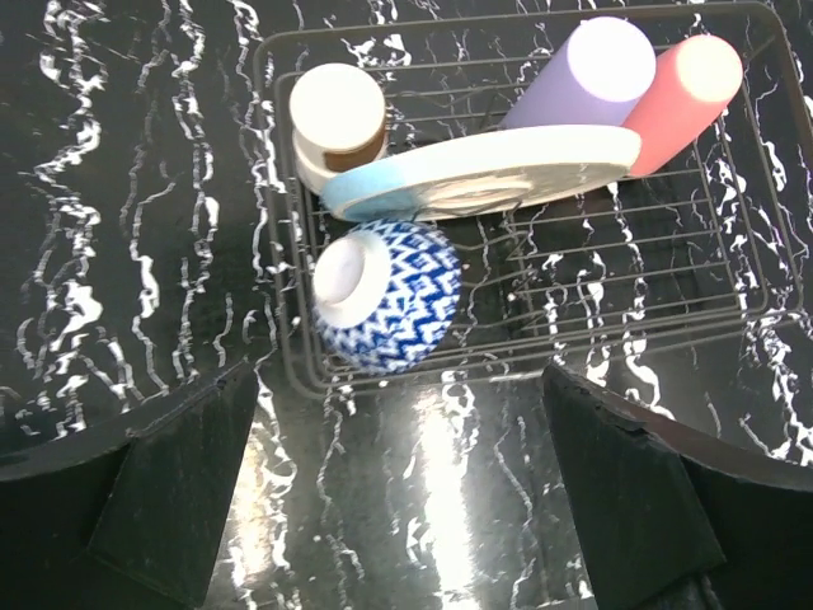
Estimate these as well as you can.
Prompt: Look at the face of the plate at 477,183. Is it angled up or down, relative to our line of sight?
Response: down

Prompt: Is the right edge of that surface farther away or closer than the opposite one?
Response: farther away

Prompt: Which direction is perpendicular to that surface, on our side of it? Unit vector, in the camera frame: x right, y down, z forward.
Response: [0.14, 0.99, 0.01]

